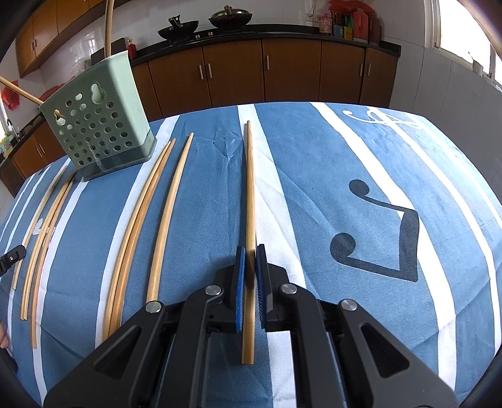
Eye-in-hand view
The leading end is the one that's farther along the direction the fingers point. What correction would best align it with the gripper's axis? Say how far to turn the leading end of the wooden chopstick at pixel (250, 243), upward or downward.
turn it 36° downward

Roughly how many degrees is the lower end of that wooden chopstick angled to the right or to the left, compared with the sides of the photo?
0°

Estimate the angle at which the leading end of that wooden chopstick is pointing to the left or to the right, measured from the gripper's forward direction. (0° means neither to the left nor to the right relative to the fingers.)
0°

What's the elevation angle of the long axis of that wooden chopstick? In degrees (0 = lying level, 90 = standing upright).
1°

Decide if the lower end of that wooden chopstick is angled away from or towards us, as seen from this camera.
towards us

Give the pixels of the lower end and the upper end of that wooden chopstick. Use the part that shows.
(250, 364) and (250, 121)

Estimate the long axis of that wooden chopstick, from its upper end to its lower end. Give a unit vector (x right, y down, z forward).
(0.00, 0.77, -0.64)

